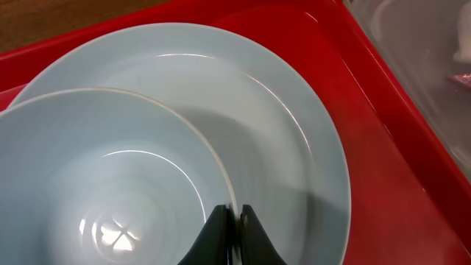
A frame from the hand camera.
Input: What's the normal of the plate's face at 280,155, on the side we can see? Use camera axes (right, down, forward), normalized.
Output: x=0.02, y=-0.26, z=-0.96
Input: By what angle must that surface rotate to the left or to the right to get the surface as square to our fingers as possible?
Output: Turn it 1 deg left.
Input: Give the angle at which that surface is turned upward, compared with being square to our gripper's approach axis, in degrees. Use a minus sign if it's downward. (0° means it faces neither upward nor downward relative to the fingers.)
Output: 41
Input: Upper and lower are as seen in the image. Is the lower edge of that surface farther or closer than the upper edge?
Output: Closer.
